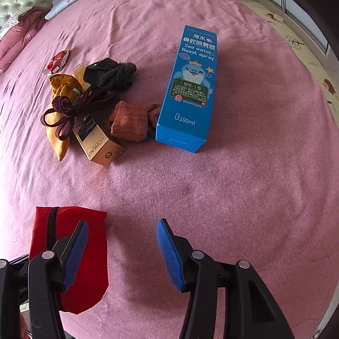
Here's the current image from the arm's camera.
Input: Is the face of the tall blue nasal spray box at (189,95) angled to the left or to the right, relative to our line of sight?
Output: right
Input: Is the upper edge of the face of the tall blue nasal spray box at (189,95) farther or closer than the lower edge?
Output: farther
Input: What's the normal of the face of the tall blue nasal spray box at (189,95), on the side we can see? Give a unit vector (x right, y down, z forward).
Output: (0.09, -0.15, -0.99)
